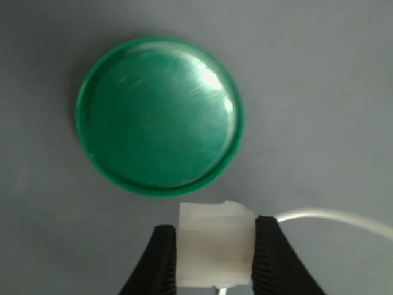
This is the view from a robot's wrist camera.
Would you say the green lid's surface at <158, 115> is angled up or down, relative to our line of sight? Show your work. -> Normal (right, down, forward): [0.05, 0.36, -0.93]
Result: Down.
